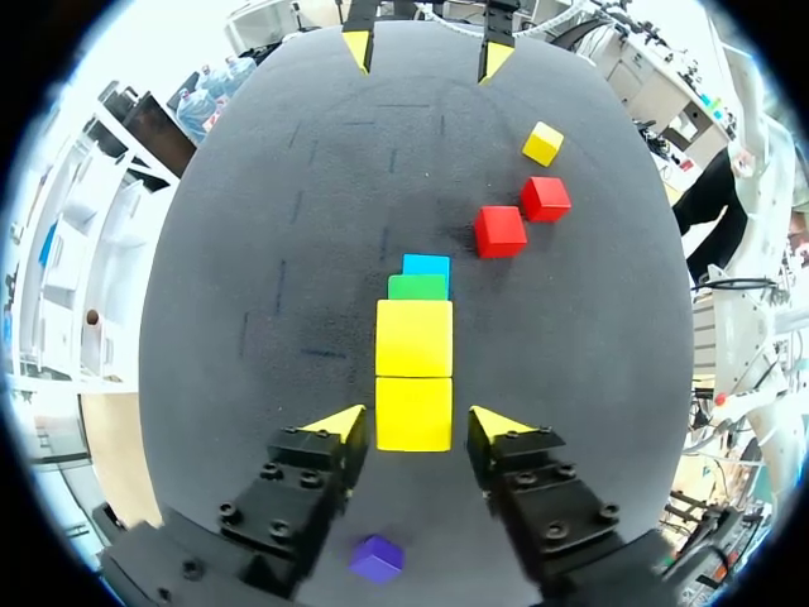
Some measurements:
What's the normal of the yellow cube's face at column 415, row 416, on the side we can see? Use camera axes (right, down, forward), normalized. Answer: x=-0.03, y=-0.09, z=-1.00
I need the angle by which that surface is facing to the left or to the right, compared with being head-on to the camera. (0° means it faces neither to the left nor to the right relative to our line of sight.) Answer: 0 deg
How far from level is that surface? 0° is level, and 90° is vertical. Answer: 6 deg
